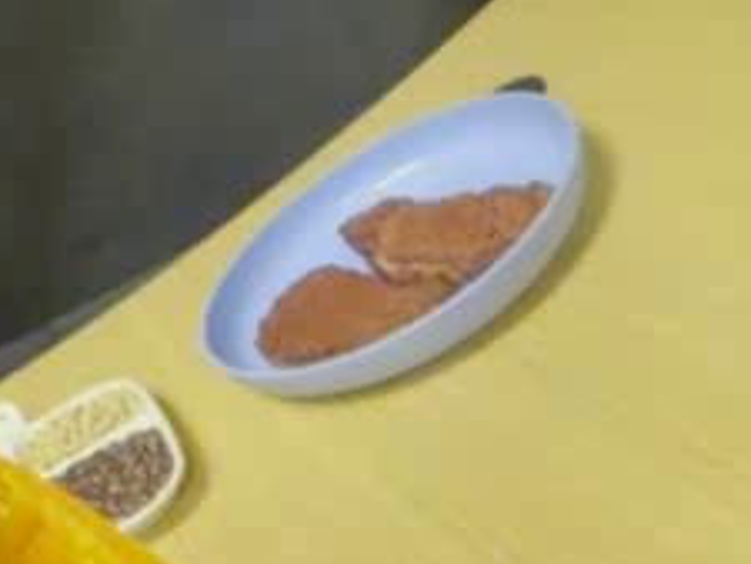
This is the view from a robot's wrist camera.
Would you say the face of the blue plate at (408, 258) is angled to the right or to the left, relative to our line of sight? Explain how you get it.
Normal (right, down, forward): x=-0.51, y=-0.69, z=-0.52
Result: to the left
